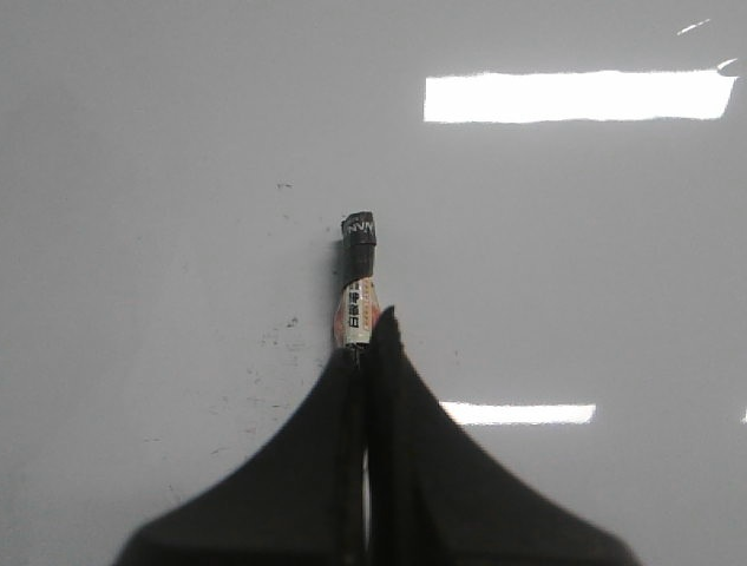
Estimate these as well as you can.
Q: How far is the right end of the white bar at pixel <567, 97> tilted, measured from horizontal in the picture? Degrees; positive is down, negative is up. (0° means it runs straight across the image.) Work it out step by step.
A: Ends: right <733, 94>; left <424, 101>
Result: -1
